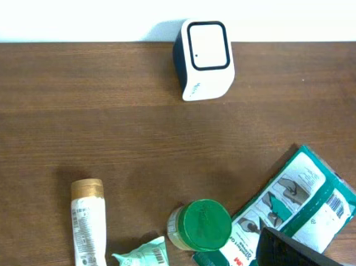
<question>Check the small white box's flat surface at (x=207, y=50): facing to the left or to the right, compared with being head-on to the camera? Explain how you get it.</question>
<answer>Normal (right, down, forward): x=0.34, y=-0.11, z=-0.93
Result: right</answer>
